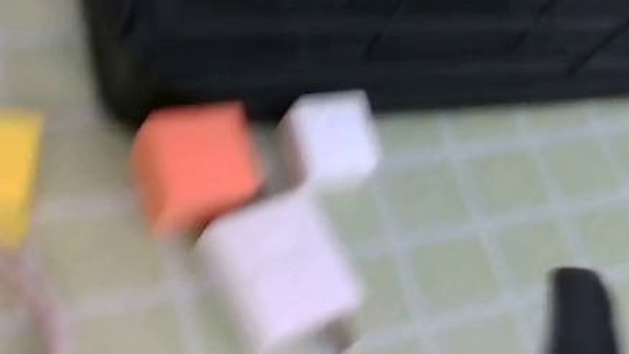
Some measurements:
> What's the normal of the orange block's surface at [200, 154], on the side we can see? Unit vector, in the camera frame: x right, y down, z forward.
(0.32, -0.36, -0.88)
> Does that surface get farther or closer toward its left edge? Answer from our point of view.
closer
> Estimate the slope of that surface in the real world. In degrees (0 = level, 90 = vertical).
2 degrees
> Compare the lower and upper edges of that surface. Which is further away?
upper
